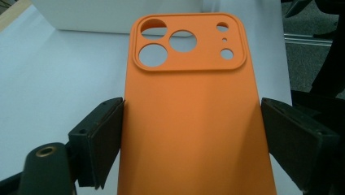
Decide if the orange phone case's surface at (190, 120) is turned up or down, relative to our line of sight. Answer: Up
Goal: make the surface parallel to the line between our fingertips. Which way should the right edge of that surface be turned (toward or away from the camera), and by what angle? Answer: Turn it away from the camera by 1°
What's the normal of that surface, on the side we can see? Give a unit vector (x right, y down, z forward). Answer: (-0.02, -0.35, -0.94)
